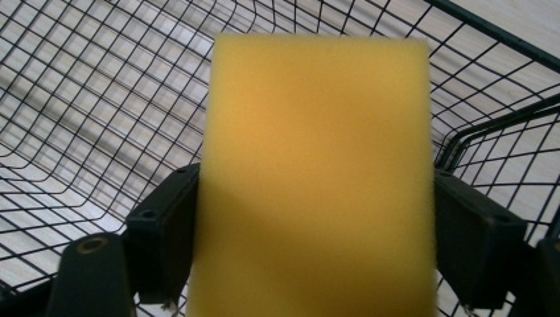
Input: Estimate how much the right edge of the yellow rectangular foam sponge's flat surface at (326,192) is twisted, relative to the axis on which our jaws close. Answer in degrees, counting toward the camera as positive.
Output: 1
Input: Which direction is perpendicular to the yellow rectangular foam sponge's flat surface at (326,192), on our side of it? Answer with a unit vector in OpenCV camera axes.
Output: [0.00, -0.15, -0.99]
